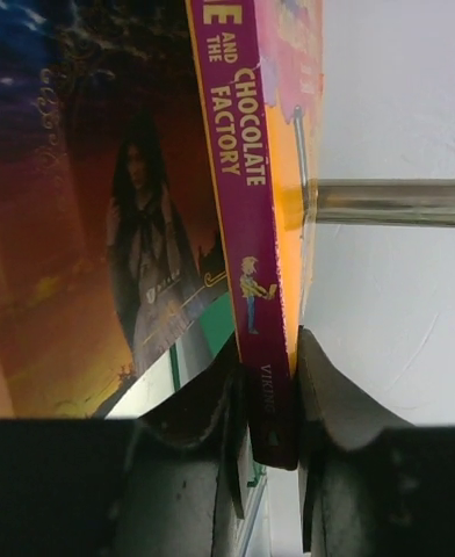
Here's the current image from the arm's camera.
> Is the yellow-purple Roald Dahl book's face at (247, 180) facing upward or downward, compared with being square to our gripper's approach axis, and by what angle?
up by 24 degrees
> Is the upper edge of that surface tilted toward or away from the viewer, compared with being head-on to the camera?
toward
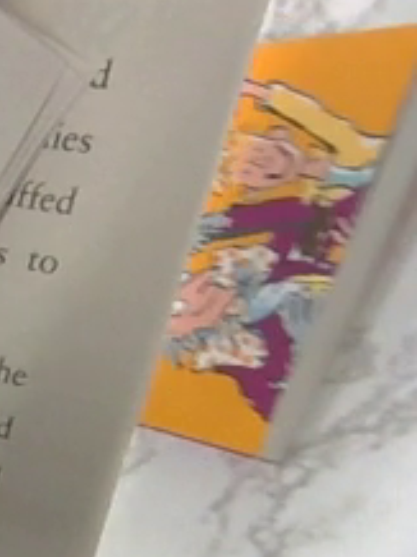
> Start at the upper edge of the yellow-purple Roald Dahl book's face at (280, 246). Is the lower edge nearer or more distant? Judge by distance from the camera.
nearer
